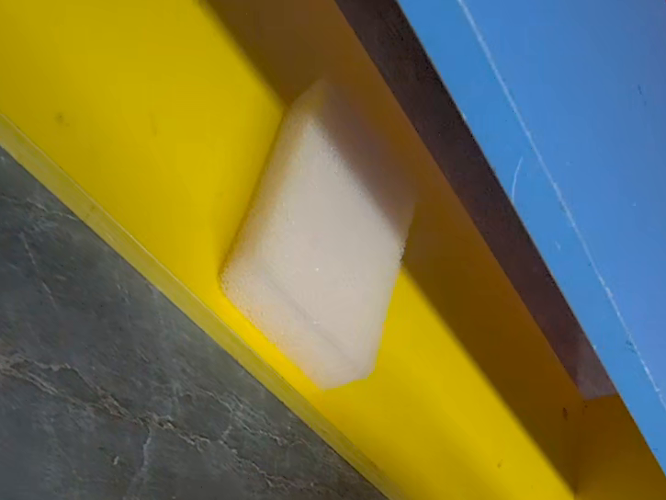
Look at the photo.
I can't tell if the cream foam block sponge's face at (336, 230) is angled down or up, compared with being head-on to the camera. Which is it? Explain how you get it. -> Normal (right, down, forward): (0.71, -0.36, -0.60)
Result: up
